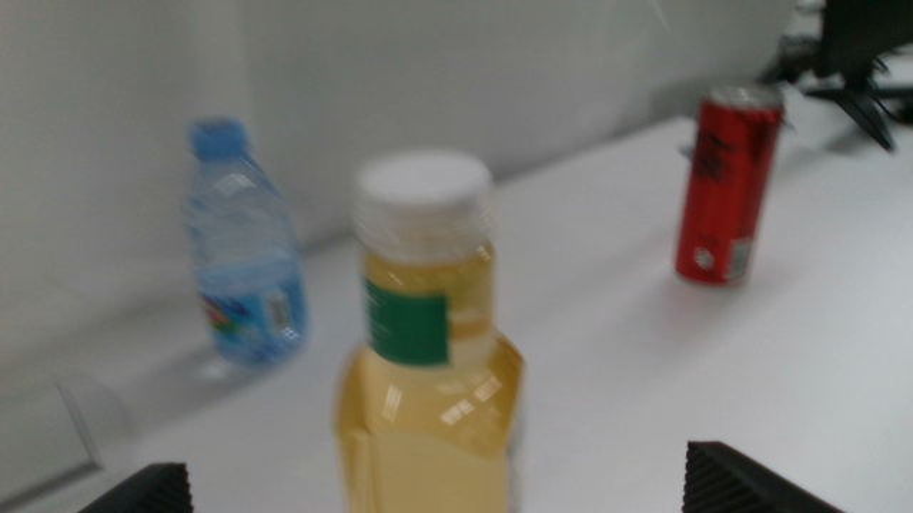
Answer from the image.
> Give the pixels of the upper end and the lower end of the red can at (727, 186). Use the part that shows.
(750, 83) and (705, 283)
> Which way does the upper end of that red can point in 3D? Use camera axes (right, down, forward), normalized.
[0.00, -0.88, -0.48]
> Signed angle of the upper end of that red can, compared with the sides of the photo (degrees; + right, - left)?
13
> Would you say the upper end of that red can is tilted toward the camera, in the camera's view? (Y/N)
Y
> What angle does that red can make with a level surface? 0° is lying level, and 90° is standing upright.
85 degrees
